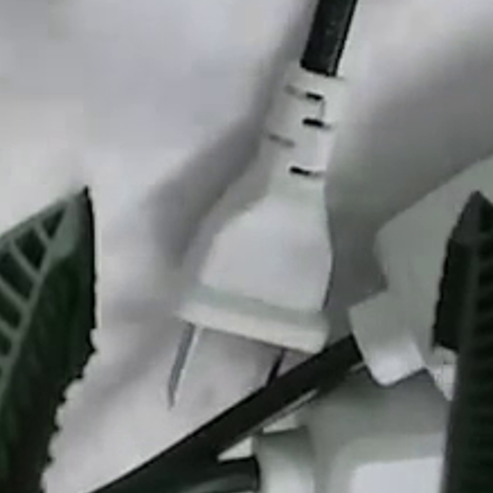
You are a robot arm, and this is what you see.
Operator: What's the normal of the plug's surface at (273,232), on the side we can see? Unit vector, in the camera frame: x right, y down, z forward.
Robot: x=0.18, y=0.25, z=-0.95
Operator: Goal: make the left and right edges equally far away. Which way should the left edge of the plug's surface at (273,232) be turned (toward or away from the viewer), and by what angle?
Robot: Turn it 12 degrees away from the viewer.
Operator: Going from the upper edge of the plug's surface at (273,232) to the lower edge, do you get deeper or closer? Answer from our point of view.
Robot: Deeper.
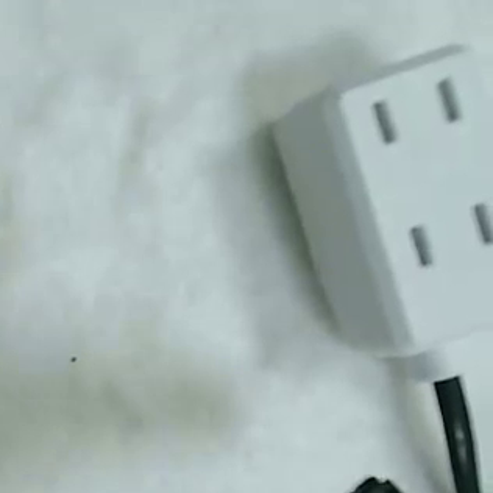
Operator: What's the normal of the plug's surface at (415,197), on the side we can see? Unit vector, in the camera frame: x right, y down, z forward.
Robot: x=0.28, y=-0.06, z=-0.96
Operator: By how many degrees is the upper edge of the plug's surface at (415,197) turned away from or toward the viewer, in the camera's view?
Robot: 7 degrees away from the viewer.
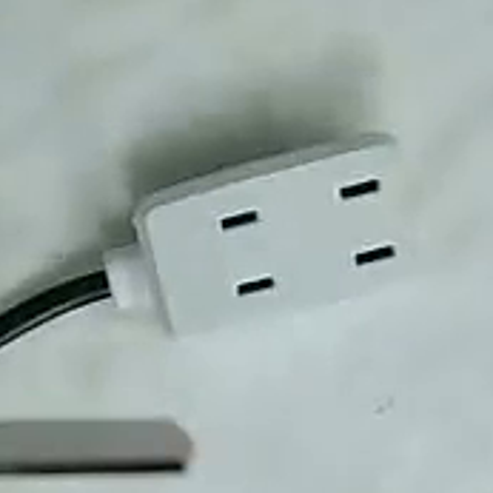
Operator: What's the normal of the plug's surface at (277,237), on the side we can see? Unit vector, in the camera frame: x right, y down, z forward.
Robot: x=0.16, y=0.27, z=-0.95
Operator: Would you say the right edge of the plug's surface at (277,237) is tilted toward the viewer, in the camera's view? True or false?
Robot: False.
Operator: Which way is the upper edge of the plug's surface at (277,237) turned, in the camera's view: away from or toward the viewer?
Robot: Toward the viewer.
